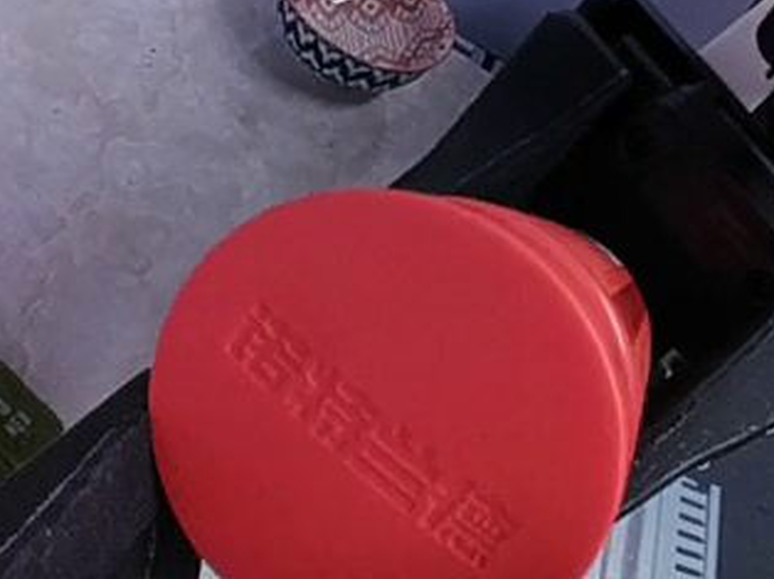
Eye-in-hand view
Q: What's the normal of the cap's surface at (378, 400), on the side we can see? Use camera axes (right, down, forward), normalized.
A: x=-0.34, y=0.05, z=-0.94
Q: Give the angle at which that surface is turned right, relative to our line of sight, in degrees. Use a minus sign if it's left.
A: -21
